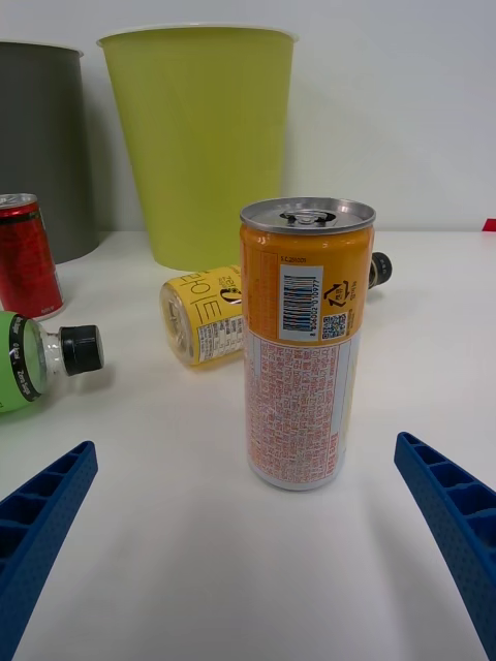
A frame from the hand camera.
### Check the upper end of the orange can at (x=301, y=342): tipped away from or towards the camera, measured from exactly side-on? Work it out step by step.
Ends: upper (x=304, y=197); lower (x=297, y=489)
Axis, lower to upper (right, down, forward): (-0.05, -0.86, -0.51)
Result: towards the camera

